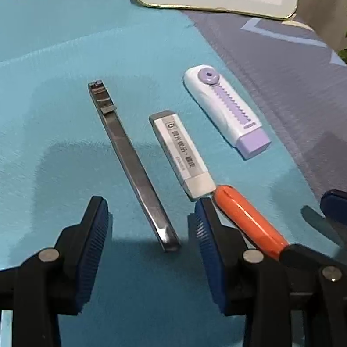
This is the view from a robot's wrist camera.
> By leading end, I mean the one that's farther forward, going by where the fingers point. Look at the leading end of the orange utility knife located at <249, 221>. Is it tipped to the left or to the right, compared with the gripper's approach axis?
Left.
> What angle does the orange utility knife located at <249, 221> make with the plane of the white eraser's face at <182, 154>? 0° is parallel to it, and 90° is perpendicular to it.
2 degrees.
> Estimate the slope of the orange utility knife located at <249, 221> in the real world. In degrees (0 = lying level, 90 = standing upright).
2 degrees.
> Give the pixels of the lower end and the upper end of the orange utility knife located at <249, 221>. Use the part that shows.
<282, 255> and <216, 187>
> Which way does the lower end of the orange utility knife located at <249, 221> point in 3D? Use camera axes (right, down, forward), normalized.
x=0.65, y=0.70, z=-0.30
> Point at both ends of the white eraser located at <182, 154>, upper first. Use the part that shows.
<160, 110> and <204, 197>
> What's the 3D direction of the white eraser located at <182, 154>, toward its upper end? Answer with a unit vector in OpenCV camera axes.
x=-0.40, y=-0.85, z=0.35
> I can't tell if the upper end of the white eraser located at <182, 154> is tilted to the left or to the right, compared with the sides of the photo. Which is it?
Left.
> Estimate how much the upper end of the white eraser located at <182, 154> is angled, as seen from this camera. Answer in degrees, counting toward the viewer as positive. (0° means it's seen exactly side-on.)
-24
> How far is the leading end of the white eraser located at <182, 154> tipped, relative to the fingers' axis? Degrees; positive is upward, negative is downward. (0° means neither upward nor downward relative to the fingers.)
43
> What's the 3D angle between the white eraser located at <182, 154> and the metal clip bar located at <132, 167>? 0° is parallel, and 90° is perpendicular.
3 degrees.
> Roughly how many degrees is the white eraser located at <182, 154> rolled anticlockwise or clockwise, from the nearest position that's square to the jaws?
Anticlockwise by 30 degrees.
